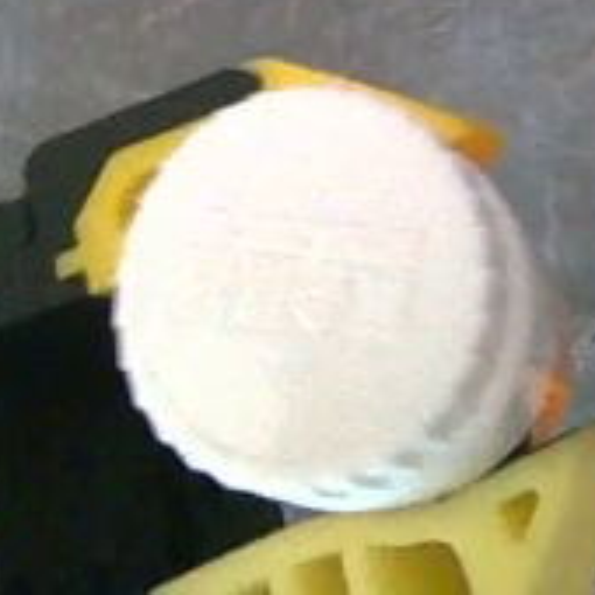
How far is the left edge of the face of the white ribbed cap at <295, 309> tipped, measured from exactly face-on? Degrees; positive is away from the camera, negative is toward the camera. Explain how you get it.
Normal (right, down, forward): x=-0.24, y=-0.17, z=-0.96
Result: 14
